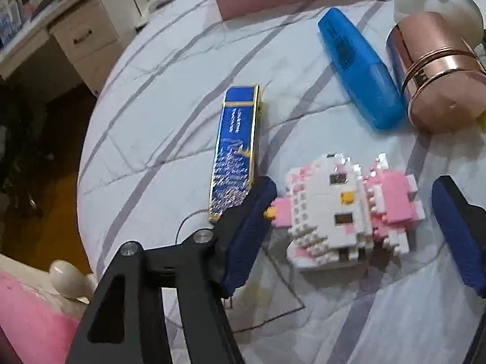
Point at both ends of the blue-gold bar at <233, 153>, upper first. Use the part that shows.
<244, 82> and <227, 224>
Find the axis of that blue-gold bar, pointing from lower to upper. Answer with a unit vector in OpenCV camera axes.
x=0.08, y=-0.89, z=0.45
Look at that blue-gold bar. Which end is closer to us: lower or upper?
lower
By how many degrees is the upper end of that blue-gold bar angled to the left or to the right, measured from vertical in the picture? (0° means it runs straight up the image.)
right by 7°
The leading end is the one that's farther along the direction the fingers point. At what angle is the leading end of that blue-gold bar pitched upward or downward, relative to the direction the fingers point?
up by 33°
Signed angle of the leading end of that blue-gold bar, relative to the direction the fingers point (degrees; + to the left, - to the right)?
9
